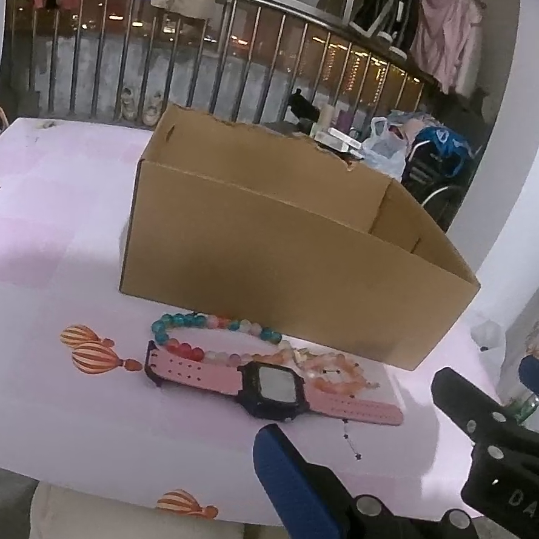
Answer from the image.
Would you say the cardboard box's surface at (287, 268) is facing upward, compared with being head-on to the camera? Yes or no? no
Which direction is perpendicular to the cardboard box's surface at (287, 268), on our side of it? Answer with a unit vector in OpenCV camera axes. (0.06, 0.61, -0.79)
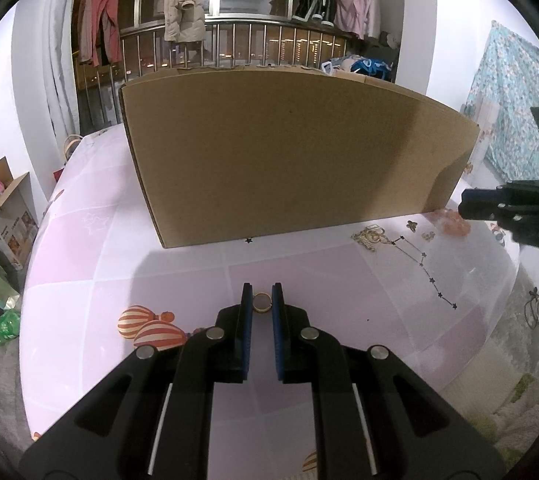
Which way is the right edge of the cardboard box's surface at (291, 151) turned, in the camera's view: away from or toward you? away from me
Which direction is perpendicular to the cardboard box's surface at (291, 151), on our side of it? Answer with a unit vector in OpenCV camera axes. (0.23, 0.73, -0.64)
